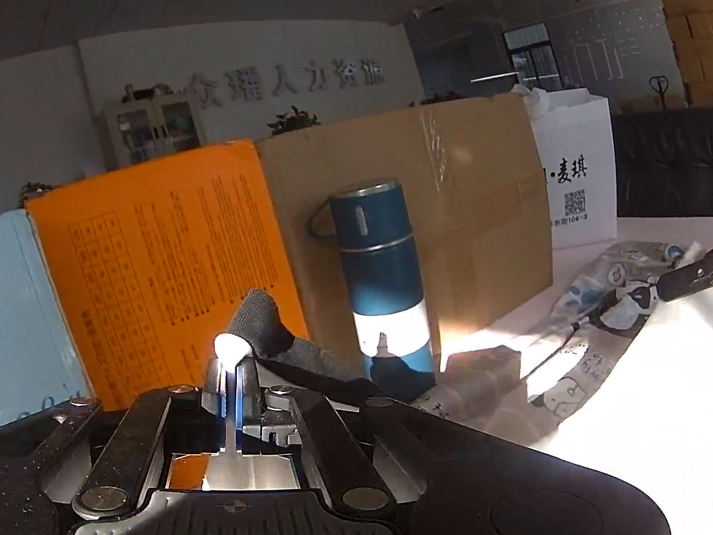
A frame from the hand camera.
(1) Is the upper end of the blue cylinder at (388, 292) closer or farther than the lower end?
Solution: closer
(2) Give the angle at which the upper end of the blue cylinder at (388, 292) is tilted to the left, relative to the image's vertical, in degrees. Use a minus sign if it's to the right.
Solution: 11
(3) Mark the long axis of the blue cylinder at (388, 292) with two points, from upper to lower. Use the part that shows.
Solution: (364, 184) and (405, 401)
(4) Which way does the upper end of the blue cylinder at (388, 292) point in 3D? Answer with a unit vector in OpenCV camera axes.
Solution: x=-0.21, y=-0.94, z=-0.26
